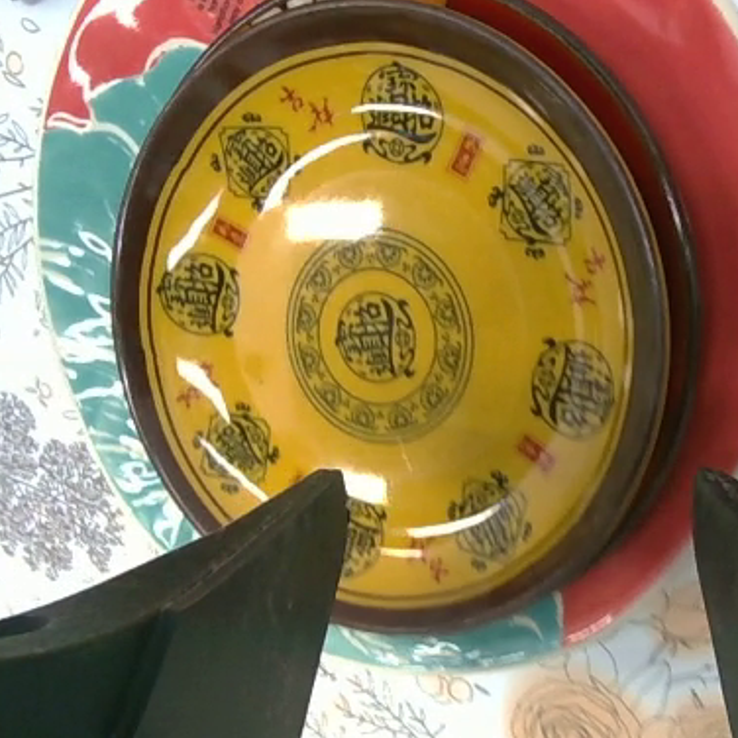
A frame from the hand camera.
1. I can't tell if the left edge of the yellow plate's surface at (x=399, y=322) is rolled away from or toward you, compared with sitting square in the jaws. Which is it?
Away
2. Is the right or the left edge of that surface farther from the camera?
Left
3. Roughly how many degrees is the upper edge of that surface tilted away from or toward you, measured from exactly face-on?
8 deg toward
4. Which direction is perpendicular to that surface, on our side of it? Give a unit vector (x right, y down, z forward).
[-0.53, 0.17, -0.83]
